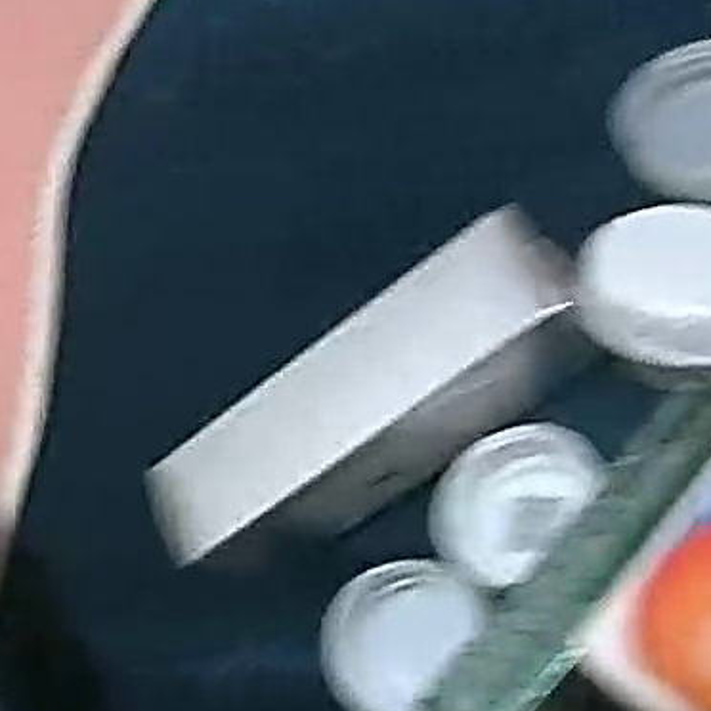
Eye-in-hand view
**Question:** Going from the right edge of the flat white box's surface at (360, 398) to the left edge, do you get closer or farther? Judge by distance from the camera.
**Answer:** farther

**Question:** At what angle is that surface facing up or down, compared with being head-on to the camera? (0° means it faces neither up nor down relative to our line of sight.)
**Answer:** 20° up

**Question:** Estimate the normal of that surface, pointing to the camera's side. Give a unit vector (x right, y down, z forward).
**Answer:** (-0.51, -0.32, -0.80)

